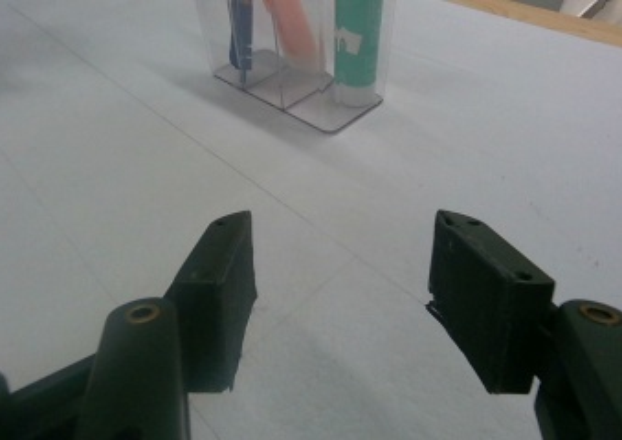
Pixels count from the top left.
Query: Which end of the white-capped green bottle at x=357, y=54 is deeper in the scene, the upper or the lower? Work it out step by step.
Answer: Ends: upper x=358, y=0; lower x=356, y=105
Axis, lower to upper (right, down, forward): [-0.06, -0.63, -0.77]
Result: The lower end.
